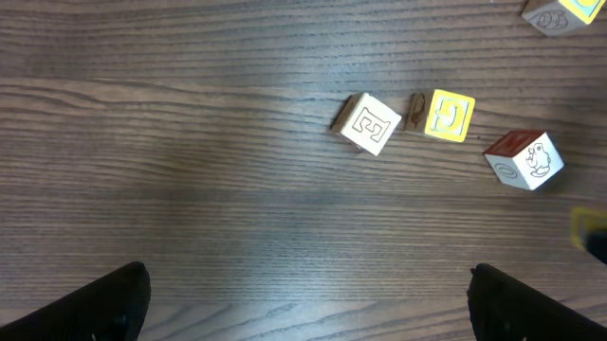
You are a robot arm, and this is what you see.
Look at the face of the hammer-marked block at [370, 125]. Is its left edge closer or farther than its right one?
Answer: closer
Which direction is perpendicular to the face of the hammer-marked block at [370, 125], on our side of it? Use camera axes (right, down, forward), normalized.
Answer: x=0.10, y=0.17, z=-0.98
